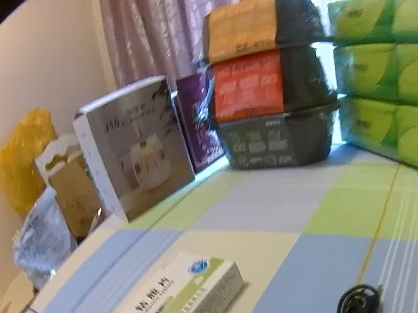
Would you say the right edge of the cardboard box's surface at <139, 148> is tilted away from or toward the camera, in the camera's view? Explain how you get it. Normal (right, down, forward): [0.54, 0.07, -0.84]
Result: away
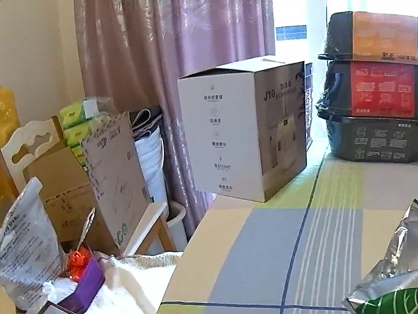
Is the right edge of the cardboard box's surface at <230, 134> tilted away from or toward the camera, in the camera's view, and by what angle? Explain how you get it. Normal (right, down, forward): [-0.63, 0.36, -0.69]
Result: toward by 38°
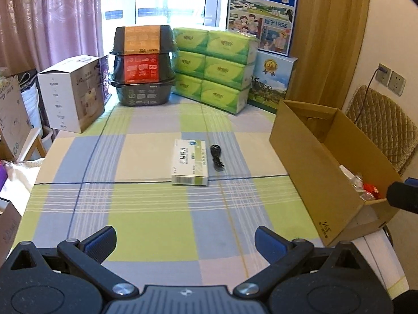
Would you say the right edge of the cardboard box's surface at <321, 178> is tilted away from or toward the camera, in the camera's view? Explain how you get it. Normal (right, down, forward): [-0.98, 0.05, -0.19]
Result: toward
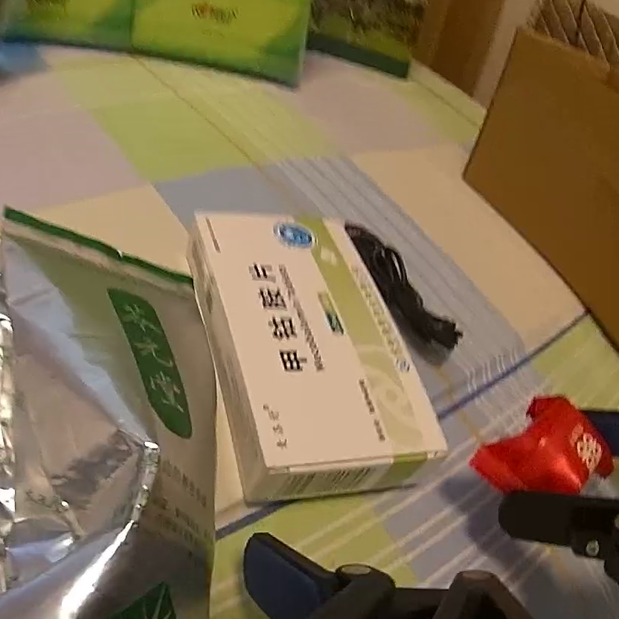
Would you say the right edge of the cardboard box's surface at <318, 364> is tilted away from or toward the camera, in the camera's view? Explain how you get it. Normal (right, down, forward): [0.33, -0.68, -0.66]
Result: away
